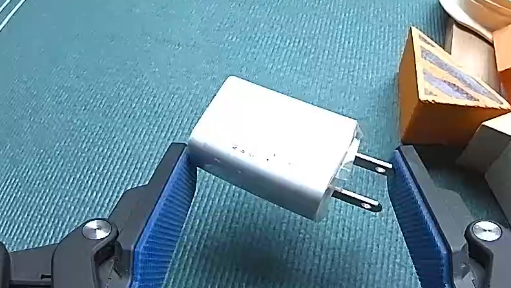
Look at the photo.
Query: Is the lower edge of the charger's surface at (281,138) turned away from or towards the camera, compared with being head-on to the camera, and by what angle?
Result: 27° towards.
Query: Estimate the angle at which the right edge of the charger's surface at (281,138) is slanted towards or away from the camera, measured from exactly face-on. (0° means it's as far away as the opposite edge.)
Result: 2° towards.
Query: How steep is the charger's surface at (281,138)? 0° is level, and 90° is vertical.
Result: 5°.
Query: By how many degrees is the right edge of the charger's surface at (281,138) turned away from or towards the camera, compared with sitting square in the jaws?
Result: 2° towards.
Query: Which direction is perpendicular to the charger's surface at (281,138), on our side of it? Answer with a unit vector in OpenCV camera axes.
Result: [-0.09, -0.44, -0.89]
